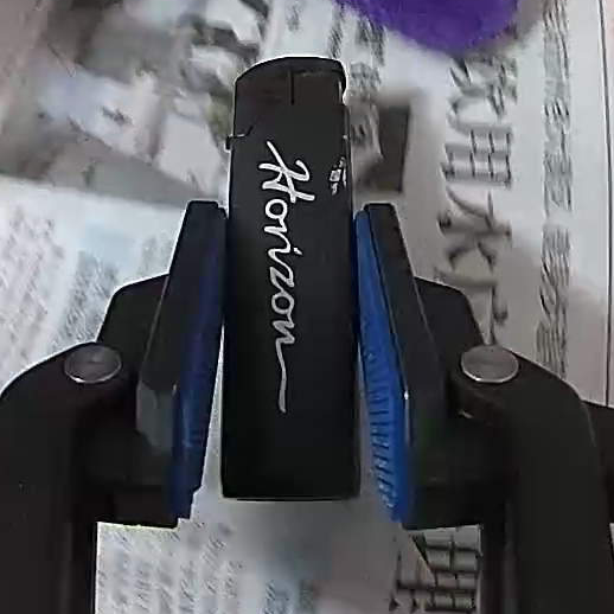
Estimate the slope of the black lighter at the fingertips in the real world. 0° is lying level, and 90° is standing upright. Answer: 2°
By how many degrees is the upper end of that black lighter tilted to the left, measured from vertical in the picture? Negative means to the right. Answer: 0
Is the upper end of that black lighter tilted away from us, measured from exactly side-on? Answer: Yes
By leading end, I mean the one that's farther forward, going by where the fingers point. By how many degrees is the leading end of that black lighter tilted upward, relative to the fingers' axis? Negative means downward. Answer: 37
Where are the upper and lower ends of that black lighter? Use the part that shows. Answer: column 285, row 59 and column 288, row 500
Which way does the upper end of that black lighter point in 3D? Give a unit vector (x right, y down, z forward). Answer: (-0.02, -0.96, 0.29)
